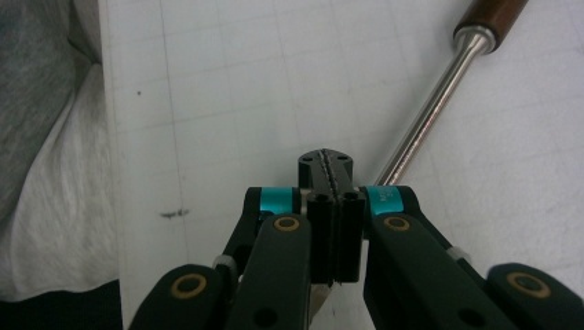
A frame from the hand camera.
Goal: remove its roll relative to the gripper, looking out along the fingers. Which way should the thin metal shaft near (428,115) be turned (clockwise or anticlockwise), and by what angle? Turn it 34 deg anticlockwise
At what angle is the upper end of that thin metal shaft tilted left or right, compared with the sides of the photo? 32 deg right
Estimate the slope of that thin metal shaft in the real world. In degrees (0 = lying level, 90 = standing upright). 5 deg
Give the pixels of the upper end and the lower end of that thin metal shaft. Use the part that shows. (482,27) and (382,188)
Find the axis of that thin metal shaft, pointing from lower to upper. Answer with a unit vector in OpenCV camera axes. (0.54, -0.84, 0.05)
